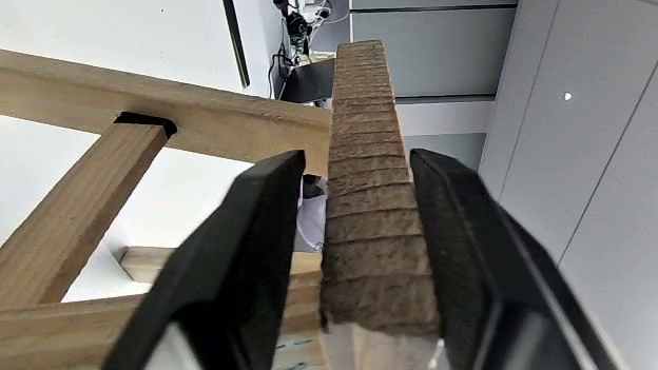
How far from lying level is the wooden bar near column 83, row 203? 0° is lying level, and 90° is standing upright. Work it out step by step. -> Ends: lower column 8, row 311; upper column 147, row 118
Axis, upper to lower (right, down, forward): x=-0.03, y=0.76, z=-0.65
Up: x=1.00, y=-0.02, z=-0.07
Result: 0 deg
